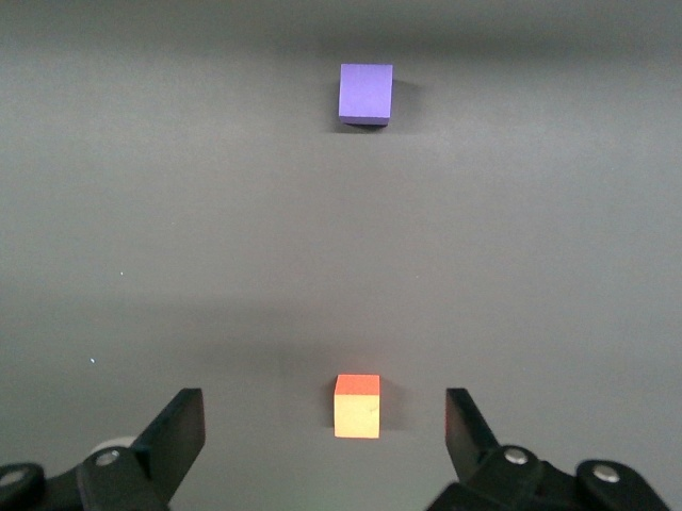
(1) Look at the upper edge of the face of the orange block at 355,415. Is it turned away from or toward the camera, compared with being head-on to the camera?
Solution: Toward
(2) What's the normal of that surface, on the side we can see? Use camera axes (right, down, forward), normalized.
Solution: (-0.01, 0.12, -0.99)
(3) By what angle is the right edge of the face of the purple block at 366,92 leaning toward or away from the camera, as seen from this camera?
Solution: 0°
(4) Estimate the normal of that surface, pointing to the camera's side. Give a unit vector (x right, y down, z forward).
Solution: (-0.06, 0.17, -0.98)
